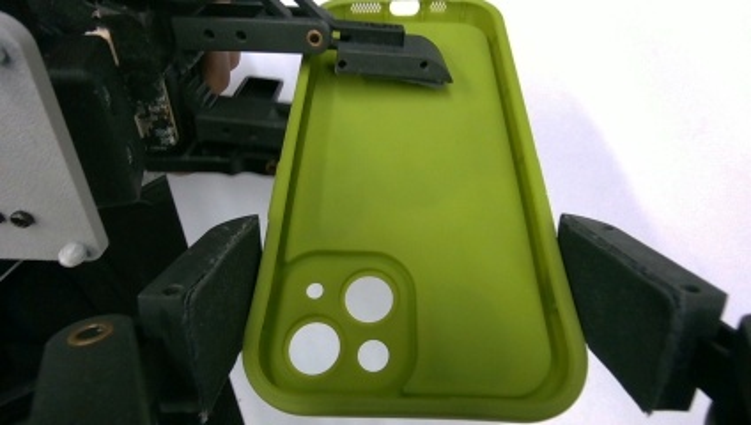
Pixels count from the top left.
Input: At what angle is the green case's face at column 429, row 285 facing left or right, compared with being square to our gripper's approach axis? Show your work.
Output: Normal (right, down, forward): (0.03, -0.44, -0.90)
Fingers: (-0.01, -0.30, 0.96)
Result: Right by 1°
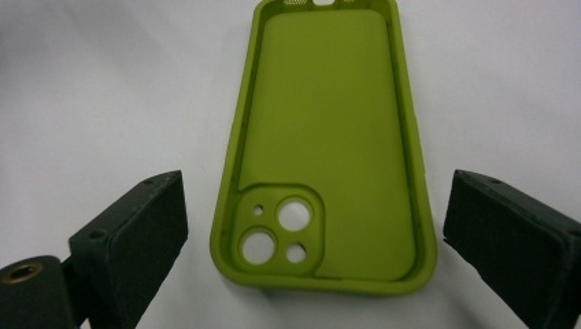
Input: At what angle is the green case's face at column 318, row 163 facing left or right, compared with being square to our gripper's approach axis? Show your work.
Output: Normal (right, down, forward): (-0.09, -0.46, -0.88)
Fingers: (-0.01, -0.30, 0.96)
Result: Left by 8°
